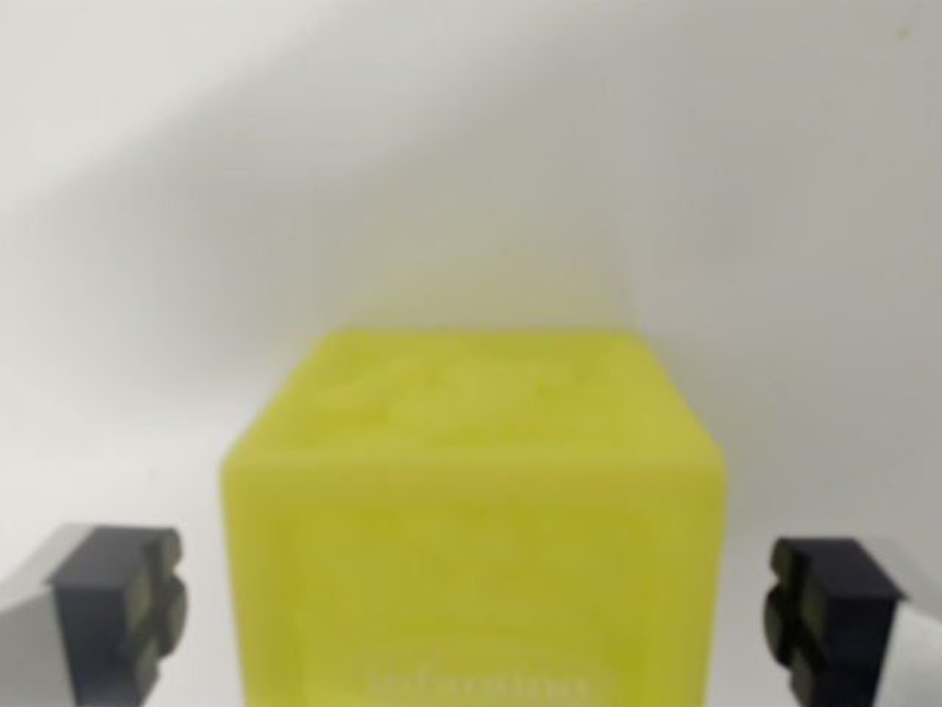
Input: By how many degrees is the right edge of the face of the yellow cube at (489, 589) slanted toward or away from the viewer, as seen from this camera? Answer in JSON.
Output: {"direction": "away", "degrees": 2}
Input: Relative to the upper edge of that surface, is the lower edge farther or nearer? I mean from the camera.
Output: Farther
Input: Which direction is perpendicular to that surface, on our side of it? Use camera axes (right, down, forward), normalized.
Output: [0.01, 0.22, -0.97]
